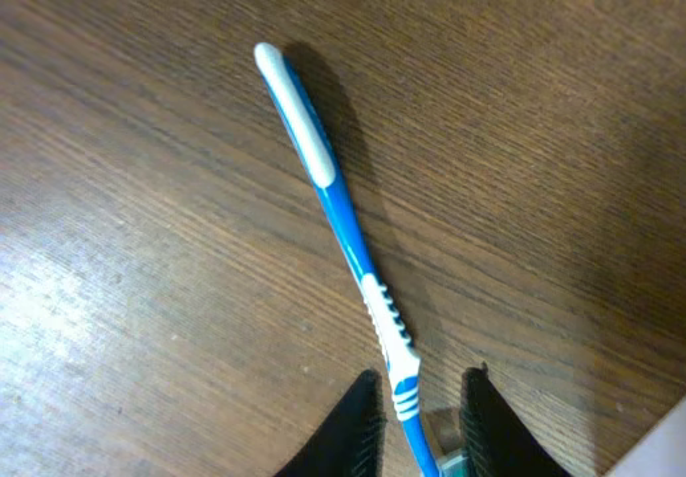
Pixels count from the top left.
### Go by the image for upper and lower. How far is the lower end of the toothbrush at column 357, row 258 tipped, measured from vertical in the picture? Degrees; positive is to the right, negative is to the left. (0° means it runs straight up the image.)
21

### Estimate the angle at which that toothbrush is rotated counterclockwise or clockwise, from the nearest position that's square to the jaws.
CCW by 22 degrees

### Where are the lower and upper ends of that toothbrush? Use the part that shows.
column 442, row 473 and column 272, row 39

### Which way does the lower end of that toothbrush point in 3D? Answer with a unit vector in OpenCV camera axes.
(0.36, 0.93, 0.02)

